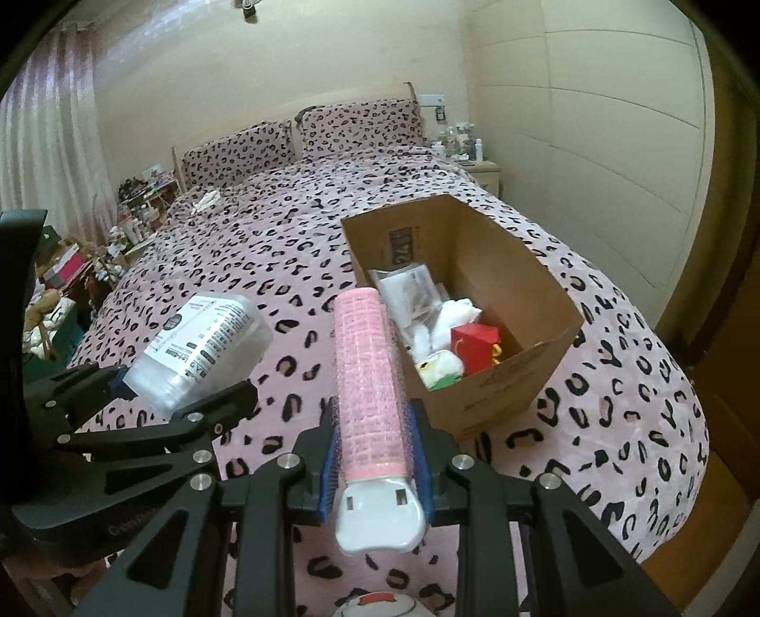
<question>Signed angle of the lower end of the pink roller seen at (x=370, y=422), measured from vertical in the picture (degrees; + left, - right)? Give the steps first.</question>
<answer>Ends: lower (x=382, y=554); upper (x=360, y=288)
Result: -5</answer>
